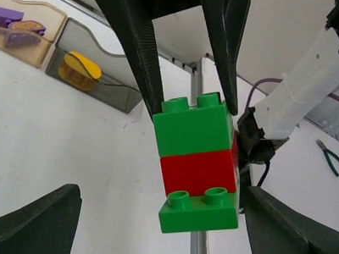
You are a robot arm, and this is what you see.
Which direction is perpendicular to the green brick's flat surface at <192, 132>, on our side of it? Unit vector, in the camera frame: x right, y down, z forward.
(-0.19, 0.15, -0.97)
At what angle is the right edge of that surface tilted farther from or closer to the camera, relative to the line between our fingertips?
10° closer
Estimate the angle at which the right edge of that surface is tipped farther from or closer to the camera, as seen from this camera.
7° closer
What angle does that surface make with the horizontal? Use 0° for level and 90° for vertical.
64°
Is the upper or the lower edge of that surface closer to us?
upper
